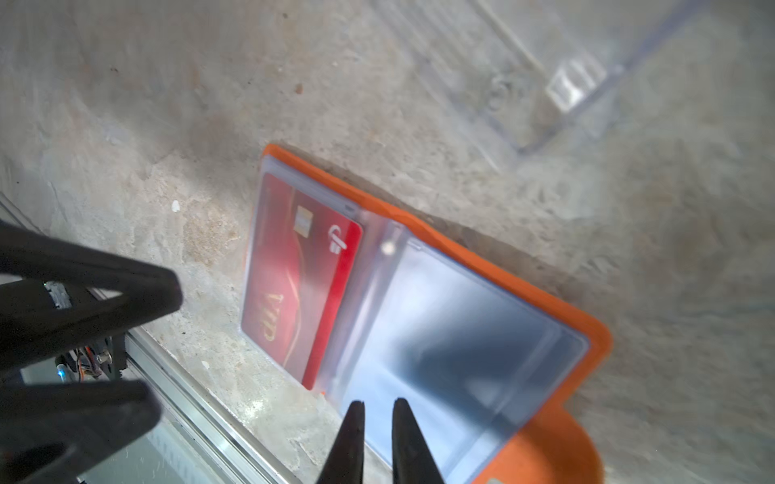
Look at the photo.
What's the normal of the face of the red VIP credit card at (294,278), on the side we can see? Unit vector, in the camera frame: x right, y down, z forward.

(-0.45, 0.16, -0.88)

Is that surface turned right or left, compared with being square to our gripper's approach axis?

Left

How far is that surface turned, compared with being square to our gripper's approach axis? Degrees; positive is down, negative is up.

-13

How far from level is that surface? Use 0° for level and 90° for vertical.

4°

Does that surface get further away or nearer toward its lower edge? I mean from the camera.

Further away

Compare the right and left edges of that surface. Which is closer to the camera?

Right

